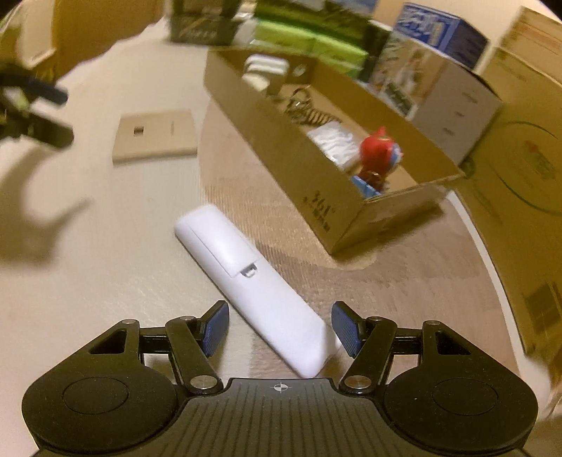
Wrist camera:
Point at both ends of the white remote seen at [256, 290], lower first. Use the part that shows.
[324, 367] and [191, 209]

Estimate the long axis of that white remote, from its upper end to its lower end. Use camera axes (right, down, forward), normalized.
[0.66, 0.71, -0.24]

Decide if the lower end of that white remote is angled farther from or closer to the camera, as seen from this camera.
closer

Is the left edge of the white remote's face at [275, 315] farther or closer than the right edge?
closer

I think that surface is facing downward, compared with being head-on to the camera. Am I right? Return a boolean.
false

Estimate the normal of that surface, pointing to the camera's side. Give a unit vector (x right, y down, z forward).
[0.28, -0.54, -0.79]

